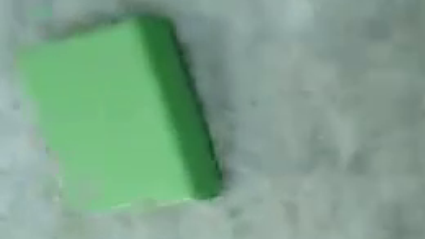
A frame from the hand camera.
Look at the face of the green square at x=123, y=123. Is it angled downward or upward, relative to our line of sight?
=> Down
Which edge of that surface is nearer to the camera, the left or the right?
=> Right
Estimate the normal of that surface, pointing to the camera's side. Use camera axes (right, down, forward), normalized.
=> [-0.65, 0.17, -0.74]
